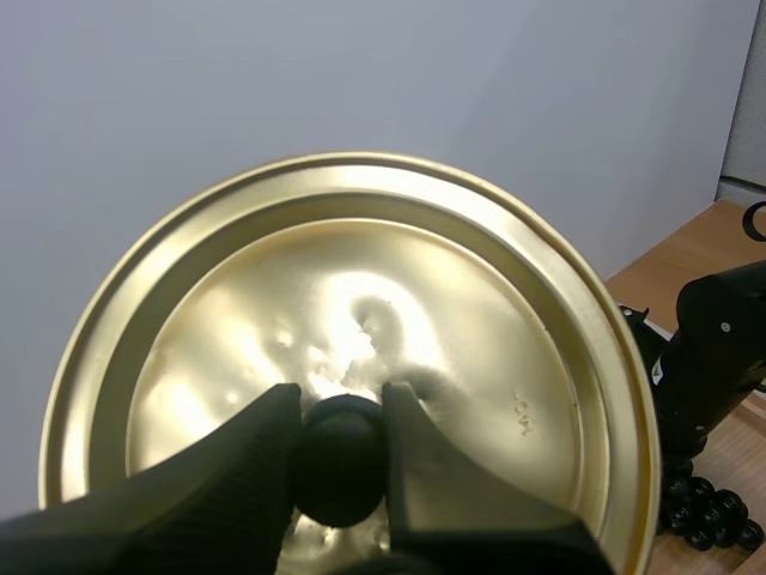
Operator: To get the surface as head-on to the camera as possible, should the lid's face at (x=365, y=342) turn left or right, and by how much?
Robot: Turn it right by 5 deg.
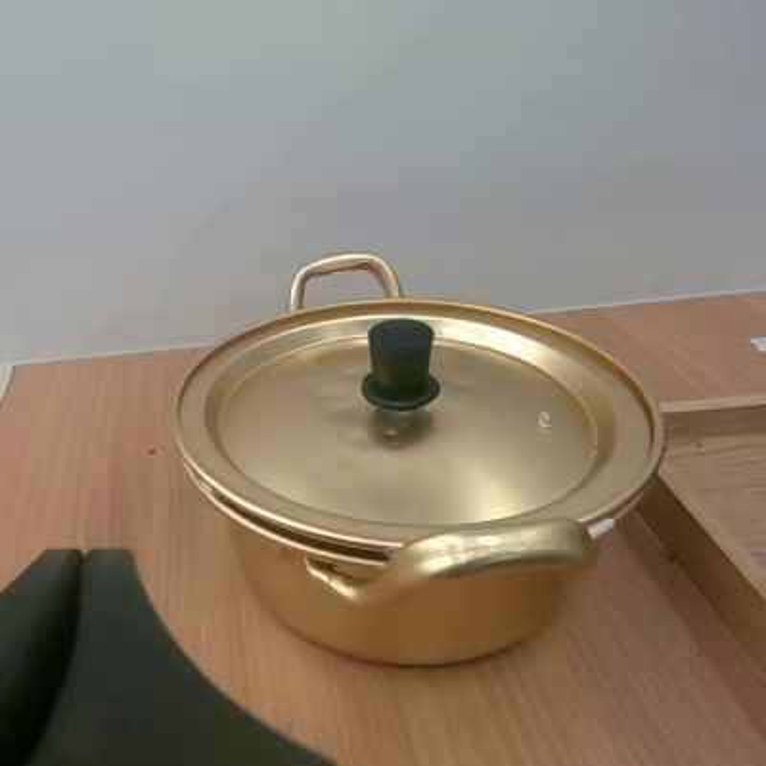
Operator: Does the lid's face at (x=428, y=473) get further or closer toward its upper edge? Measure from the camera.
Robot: Further.
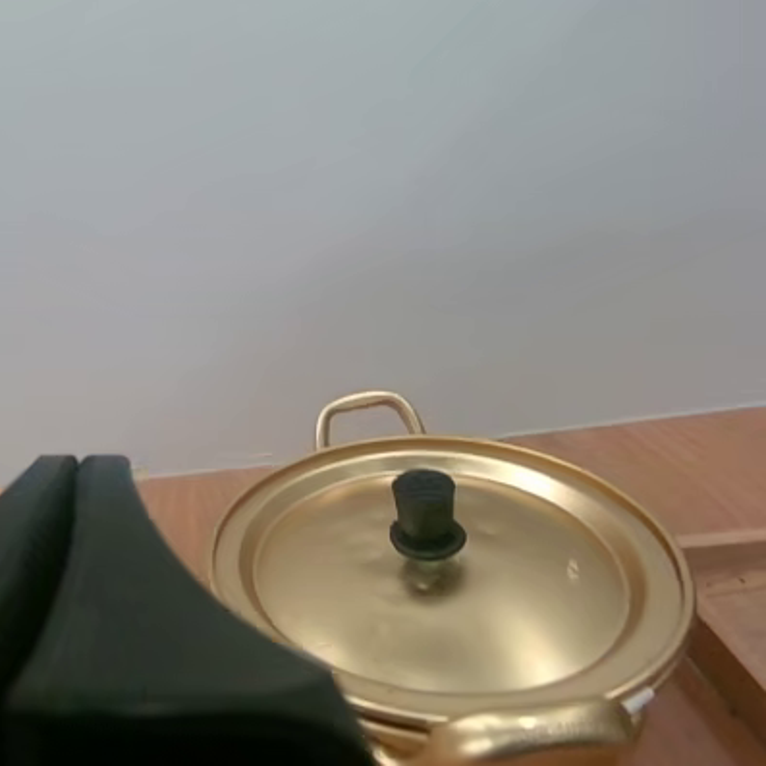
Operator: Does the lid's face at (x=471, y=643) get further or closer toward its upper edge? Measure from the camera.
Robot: Further.
